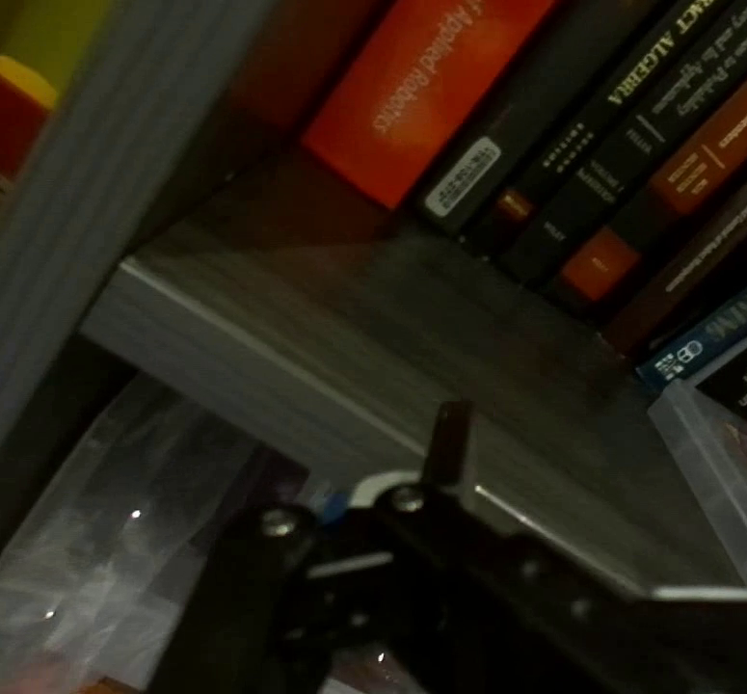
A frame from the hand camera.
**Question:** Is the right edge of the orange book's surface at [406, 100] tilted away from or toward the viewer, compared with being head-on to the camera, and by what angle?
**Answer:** 4° toward the viewer

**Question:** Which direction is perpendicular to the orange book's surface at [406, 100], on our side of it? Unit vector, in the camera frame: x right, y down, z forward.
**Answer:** (-0.11, 0.45, -0.89)

